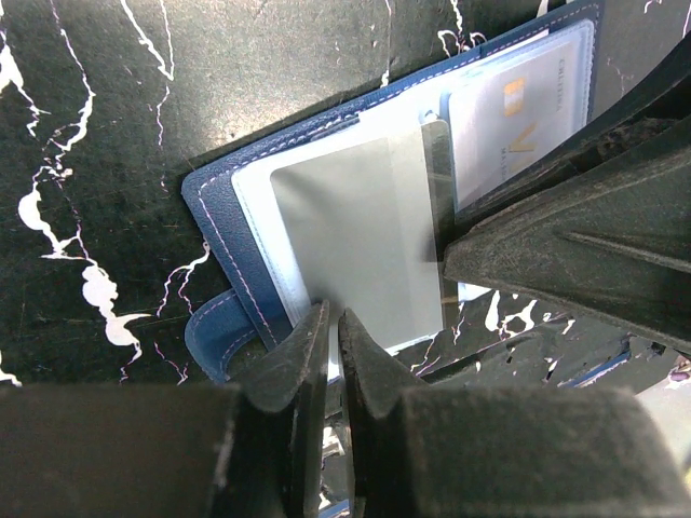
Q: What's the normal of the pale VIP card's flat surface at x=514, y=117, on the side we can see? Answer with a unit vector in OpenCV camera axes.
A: [0.41, 0.37, -0.83]
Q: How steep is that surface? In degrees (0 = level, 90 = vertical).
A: 6 degrees.
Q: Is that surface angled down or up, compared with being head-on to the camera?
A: Down.
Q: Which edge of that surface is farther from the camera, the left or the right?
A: Right.
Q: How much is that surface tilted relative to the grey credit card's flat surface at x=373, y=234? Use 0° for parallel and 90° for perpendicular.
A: 3 degrees.
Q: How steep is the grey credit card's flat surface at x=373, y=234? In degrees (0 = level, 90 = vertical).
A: 5 degrees.
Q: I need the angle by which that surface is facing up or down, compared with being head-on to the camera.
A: 24 degrees down.
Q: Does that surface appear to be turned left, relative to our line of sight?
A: No.
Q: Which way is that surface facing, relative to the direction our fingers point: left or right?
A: Right.
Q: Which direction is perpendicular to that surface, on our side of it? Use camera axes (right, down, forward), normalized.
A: [0.40, 0.41, -0.82]
